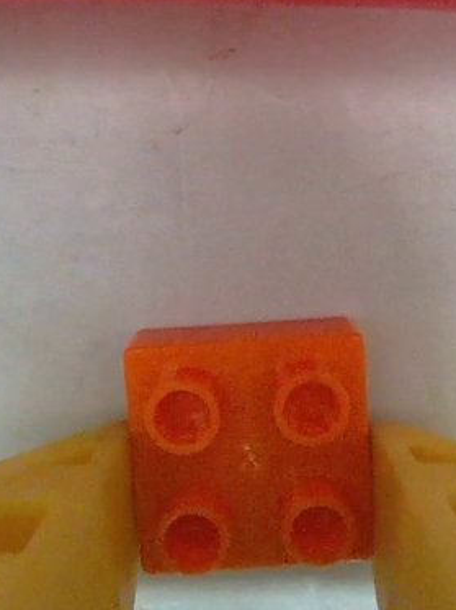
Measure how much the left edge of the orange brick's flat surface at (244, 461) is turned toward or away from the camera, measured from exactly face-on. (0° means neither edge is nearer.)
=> 0°
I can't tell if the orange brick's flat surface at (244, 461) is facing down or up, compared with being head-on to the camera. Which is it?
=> down
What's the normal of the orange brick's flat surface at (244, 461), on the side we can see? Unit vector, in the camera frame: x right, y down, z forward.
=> x=-0.02, y=0.16, z=-0.99
